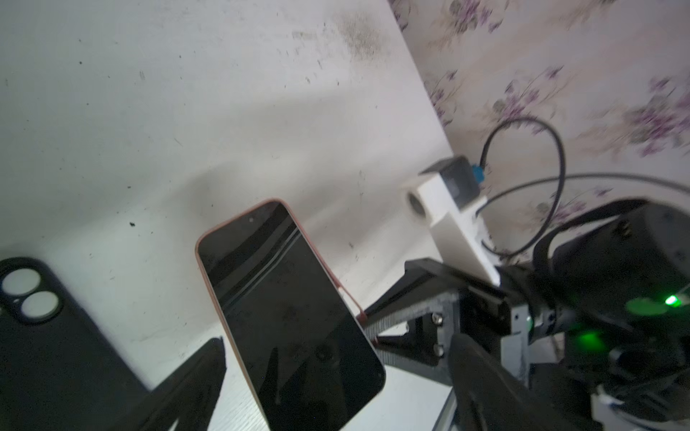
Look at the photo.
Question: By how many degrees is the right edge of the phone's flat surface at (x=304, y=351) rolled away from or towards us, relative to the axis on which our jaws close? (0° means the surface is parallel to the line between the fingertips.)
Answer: Away by 4 deg.

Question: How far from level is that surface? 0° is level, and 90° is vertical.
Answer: 32 deg.

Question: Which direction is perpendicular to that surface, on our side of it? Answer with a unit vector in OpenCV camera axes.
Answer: x=0.09, y=-0.45, z=-0.89

